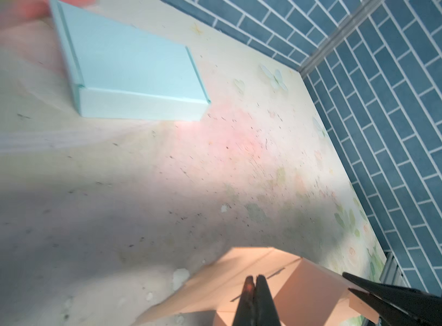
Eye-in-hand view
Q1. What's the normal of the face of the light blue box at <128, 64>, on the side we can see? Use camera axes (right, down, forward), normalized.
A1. [0.50, -0.43, -0.75]

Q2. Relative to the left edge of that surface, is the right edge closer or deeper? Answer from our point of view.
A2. deeper

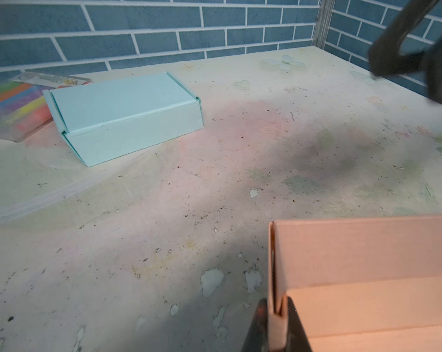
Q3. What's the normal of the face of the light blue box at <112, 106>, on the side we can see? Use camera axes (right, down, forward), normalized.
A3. [-0.07, -0.71, -0.71]

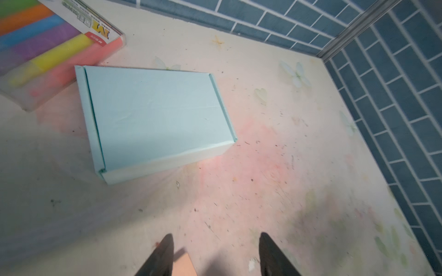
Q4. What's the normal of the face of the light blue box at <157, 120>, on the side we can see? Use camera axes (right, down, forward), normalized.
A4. [0.46, -0.40, -0.79]

